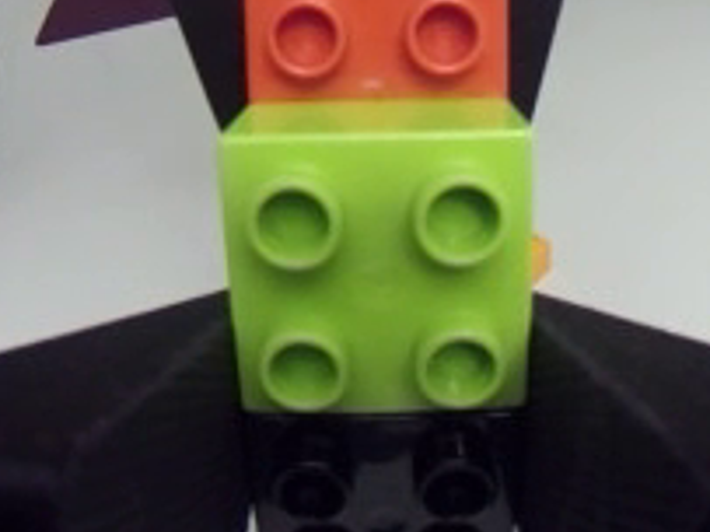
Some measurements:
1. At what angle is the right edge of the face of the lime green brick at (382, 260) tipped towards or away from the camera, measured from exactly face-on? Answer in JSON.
{"direction": "away", "degrees": 2}
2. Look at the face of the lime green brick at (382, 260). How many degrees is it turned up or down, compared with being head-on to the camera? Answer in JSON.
{"direction": "down", "degrees": 17}
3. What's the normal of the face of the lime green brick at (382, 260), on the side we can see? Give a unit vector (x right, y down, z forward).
(0.00, 0.30, -0.95)
